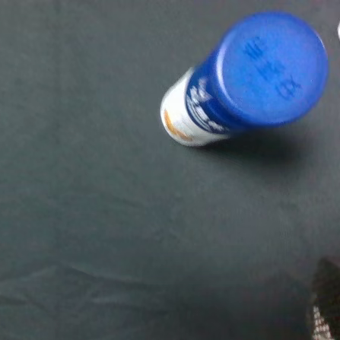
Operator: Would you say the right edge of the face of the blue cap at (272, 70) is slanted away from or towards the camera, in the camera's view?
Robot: away
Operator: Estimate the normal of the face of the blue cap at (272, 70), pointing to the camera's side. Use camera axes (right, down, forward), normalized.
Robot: (0.17, -0.02, -0.99)
